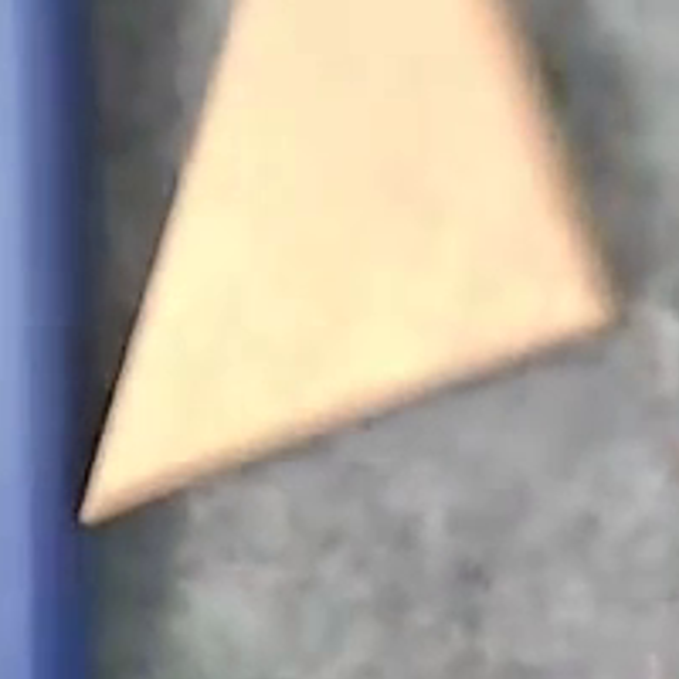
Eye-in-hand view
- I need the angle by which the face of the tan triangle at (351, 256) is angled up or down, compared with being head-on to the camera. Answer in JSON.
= {"direction": "down", "degrees": 6}
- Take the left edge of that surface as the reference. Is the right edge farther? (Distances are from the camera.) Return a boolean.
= false
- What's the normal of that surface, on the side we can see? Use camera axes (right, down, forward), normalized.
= (-0.15, 0.16, -0.98)
